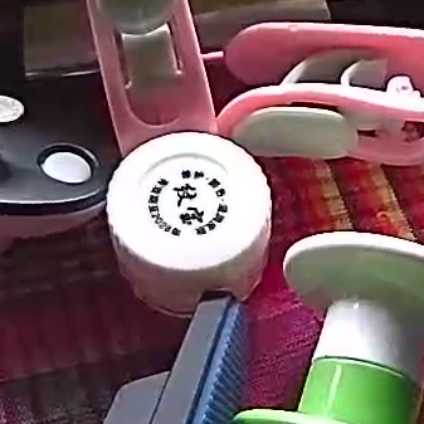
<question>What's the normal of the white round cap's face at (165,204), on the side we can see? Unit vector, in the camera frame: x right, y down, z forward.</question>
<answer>[-0.02, -0.52, -0.86]</answer>
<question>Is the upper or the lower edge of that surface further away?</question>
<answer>Upper.</answer>
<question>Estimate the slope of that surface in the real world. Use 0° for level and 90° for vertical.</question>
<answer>1 degree.</answer>
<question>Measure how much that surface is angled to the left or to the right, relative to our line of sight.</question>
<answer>Left by 5 degrees.</answer>
